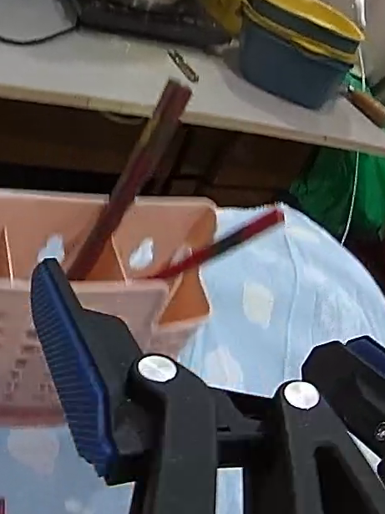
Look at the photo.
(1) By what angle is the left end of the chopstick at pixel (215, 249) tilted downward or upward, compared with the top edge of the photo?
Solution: 27° down
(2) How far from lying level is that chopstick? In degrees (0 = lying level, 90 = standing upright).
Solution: 61°
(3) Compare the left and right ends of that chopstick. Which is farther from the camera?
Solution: left
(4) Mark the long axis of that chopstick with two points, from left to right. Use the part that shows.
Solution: (146, 283) and (283, 212)
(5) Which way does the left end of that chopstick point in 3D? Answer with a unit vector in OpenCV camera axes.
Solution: [-0.78, 0.36, 0.51]
